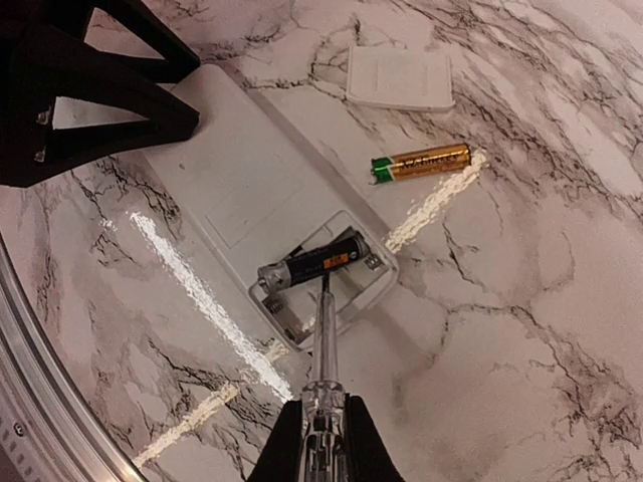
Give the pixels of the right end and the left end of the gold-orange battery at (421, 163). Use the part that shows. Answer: (470, 154) and (372, 173)
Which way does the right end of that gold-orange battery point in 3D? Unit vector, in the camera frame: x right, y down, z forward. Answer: [0.98, -0.20, -0.08]
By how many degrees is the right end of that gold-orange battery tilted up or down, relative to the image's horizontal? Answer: 11 degrees up
